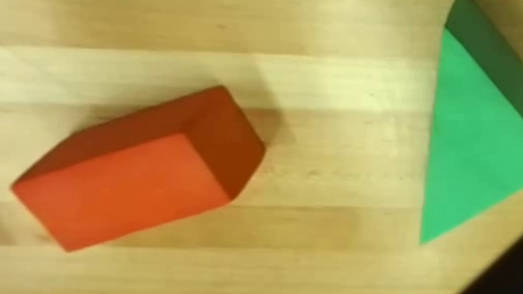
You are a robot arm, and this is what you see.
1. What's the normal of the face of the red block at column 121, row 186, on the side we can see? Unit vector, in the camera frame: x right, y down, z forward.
[-0.34, 0.54, -0.77]
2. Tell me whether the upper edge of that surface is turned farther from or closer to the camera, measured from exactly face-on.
closer to the camera
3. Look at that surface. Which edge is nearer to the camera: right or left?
the right edge
